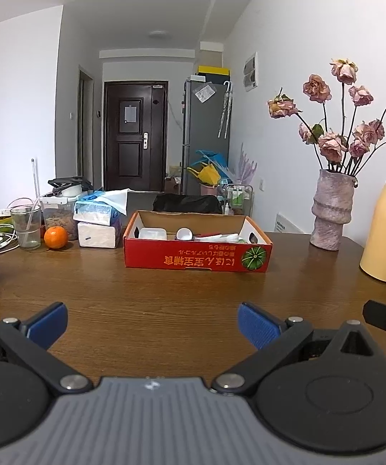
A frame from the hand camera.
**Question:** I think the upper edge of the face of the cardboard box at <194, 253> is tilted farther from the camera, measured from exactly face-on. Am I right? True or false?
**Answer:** False.

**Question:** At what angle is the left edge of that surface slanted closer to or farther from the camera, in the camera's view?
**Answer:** Closer to the camera by 5°.

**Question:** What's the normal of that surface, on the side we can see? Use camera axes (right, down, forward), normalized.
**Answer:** [0.08, 0.37, -0.93]

